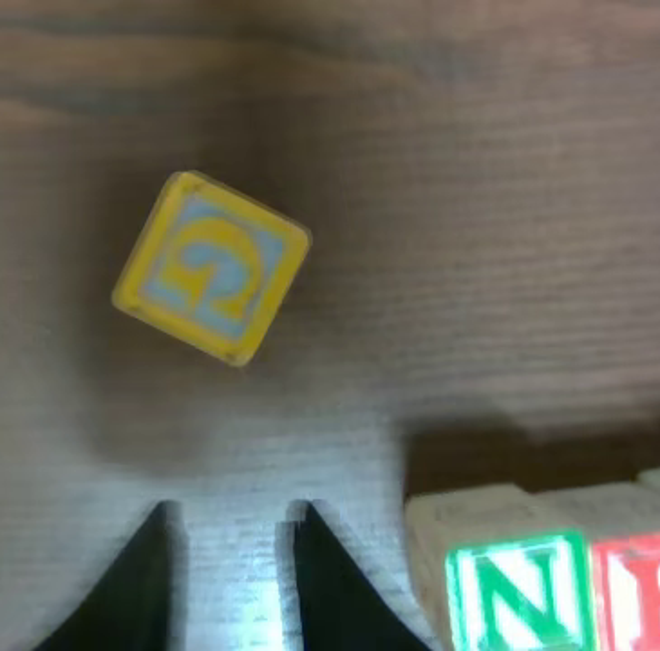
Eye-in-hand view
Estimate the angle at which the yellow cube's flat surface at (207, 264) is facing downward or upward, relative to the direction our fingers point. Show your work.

Normal (right, down, forward): x=0.16, y=0.04, z=-0.99
Fingers: x=-0.15, y=-0.44, z=0.89
Result: 24 degrees upward

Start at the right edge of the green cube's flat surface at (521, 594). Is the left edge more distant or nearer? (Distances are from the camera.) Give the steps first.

Normal (right, down, forward): x=0.16, y=0.01, z=-0.99
Result: nearer

